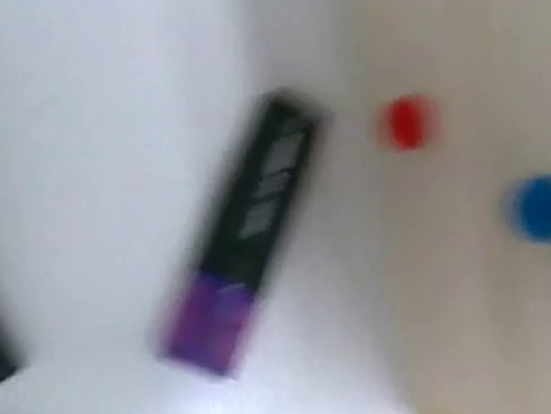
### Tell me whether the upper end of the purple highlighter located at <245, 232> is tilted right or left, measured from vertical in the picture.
right

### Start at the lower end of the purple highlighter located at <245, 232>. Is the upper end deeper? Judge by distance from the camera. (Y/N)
Y

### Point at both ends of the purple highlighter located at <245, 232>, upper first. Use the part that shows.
<298, 97> and <193, 366>

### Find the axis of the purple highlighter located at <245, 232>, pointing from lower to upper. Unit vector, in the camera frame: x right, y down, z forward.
[0.36, -0.90, 0.23]

